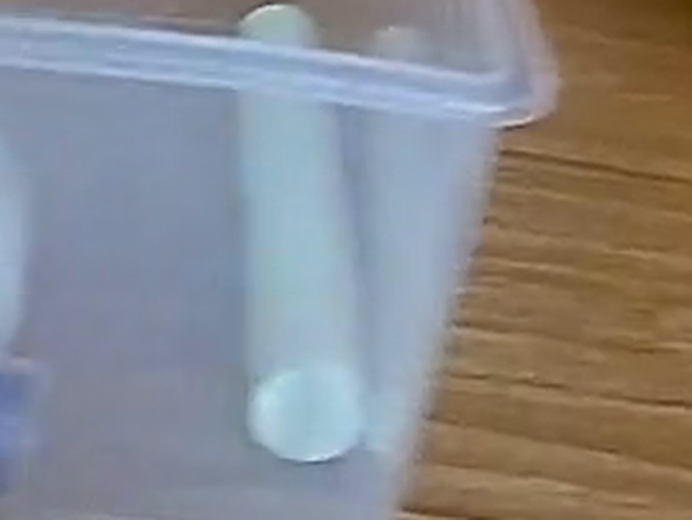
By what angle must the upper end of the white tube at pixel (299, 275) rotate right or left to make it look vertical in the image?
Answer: Turn it right by 4°.
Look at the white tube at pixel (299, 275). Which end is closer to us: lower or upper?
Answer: The upper end.
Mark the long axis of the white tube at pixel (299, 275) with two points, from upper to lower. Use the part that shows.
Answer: (284, 88) and (309, 462)
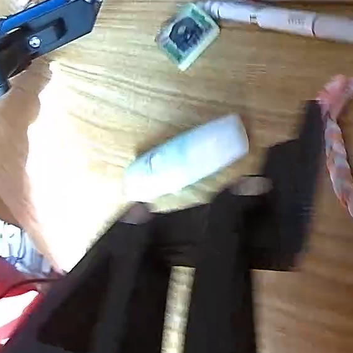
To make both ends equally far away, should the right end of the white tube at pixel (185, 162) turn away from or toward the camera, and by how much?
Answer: Turn it away from the camera by 29°.
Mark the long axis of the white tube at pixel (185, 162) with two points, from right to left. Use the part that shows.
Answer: (247, 129) and (123, 194)
